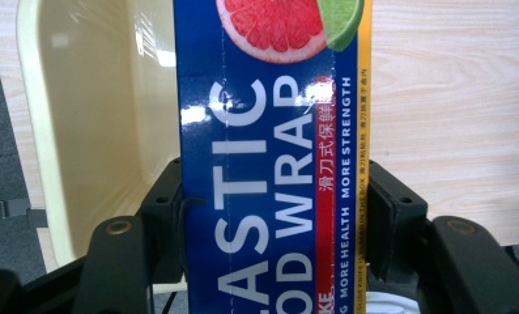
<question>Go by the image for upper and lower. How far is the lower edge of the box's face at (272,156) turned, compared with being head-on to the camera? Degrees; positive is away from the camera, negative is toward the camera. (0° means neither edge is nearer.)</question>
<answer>7</answer>
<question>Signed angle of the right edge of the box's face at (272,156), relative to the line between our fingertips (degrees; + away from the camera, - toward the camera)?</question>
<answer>2</answer>
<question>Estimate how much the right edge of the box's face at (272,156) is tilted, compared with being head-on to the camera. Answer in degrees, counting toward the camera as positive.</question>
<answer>-8</answer>
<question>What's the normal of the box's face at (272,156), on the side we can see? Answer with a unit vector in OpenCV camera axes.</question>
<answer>x=0.09, y=0.12, z=-0.99</answer>
